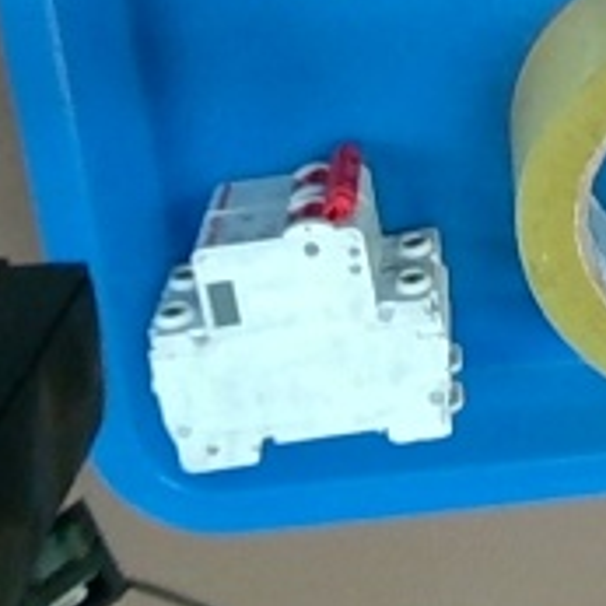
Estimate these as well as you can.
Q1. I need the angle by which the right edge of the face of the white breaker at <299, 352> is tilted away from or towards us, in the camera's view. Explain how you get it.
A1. Normal (right, down, forward): x=-0.05, y=0.52, z=-0.86
Result: 3 deg towards us

